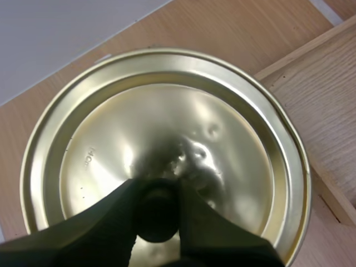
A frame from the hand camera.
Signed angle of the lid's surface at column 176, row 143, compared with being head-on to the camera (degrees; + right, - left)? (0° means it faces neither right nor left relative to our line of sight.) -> -2
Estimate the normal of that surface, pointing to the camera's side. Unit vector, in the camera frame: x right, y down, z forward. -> (-0.03, -0.02, -1.00)
